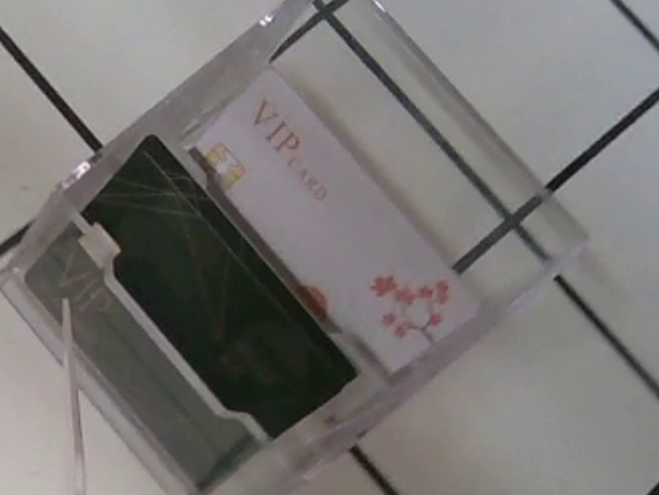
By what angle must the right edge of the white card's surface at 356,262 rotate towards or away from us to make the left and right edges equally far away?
0°
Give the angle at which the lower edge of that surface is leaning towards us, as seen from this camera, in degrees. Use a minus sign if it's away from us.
1
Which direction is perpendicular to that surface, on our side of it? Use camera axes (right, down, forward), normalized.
(-0.04, -0.03, -1.00)
